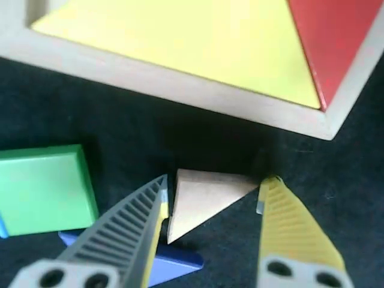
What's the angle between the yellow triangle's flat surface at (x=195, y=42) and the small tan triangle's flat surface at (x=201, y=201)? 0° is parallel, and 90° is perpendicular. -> 3 deg.
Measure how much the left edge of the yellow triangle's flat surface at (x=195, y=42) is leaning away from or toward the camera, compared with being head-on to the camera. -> 5 deg toward.
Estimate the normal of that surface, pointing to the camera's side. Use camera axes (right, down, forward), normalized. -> x=0.08, y=0.44, z=-0.89
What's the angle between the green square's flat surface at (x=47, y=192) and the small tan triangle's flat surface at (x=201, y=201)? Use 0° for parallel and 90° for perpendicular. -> 3 deg.
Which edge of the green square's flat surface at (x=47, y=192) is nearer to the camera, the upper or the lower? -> Upper.
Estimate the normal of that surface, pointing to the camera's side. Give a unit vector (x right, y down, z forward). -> x=0.09, y=0.43, z=-0.90
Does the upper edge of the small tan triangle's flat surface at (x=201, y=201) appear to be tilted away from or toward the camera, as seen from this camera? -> Toward.
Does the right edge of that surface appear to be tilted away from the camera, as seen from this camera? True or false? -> True.
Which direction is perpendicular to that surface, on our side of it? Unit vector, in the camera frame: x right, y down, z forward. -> x=0.11, y=0.47, z=-0.87
